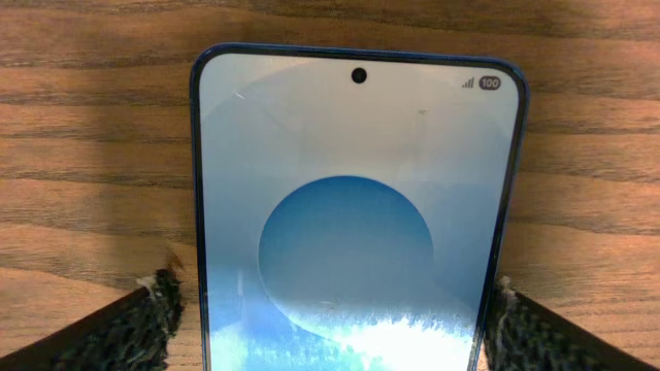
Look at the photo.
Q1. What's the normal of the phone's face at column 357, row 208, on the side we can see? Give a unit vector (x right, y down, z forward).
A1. x=0.00, y=0.24, z=-0.97

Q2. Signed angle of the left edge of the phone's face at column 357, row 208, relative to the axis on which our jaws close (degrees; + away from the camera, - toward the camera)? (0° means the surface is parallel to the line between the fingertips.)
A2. -1

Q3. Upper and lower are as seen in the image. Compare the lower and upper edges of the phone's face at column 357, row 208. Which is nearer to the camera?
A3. upper

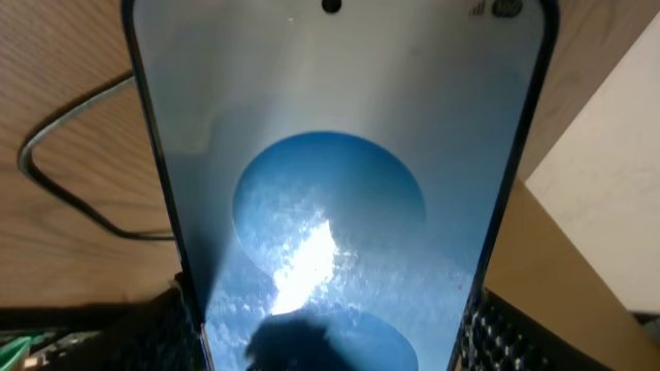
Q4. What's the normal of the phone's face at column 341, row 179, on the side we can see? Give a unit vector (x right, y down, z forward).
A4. x=-0.06, y=0.35, z=-0.94

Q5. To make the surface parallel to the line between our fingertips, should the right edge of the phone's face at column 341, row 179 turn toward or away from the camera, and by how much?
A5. turn it 3 deg away from the camera

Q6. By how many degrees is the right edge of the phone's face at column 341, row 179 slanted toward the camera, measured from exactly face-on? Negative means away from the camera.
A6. 2

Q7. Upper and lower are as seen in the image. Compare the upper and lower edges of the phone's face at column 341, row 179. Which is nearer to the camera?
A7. upper

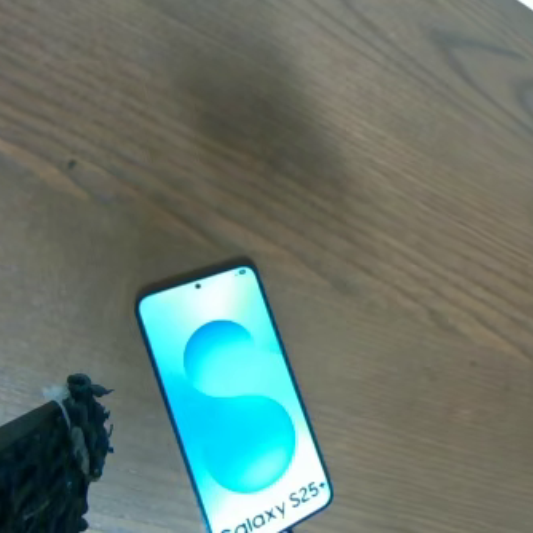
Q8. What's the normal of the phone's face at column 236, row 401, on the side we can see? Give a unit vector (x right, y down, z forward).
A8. x=0.27, y=-0.17, z=-0.95

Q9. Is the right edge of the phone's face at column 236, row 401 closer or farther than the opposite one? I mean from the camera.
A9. farther

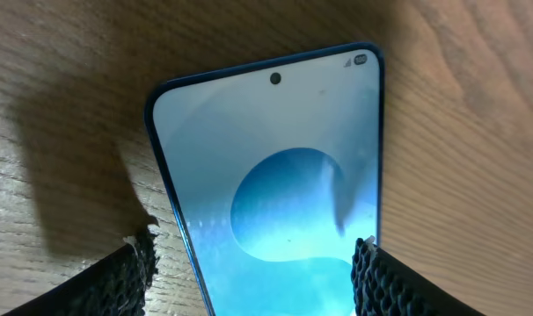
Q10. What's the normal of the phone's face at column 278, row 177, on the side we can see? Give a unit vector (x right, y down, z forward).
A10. x=0.34, y=0.34, z=-0.88

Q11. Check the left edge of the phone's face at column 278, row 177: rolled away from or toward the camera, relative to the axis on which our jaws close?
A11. toward

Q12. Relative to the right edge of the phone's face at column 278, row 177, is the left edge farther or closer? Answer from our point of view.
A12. closer

